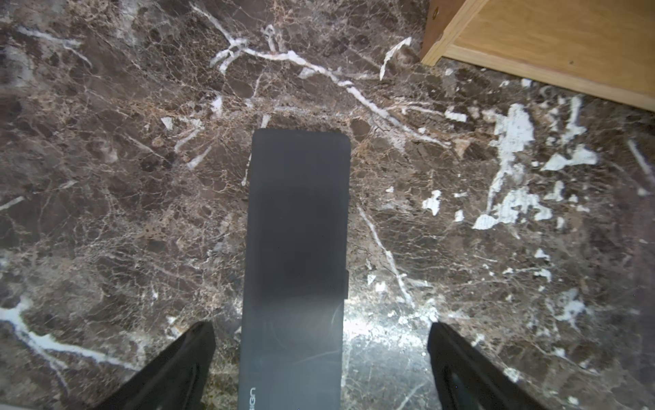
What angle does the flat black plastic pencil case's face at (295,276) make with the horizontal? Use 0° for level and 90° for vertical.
0 deg
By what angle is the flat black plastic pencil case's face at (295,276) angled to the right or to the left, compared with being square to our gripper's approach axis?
To the right by 3 deg
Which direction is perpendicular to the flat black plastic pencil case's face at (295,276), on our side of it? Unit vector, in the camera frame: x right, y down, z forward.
[0.08, -0.03, -1.00]
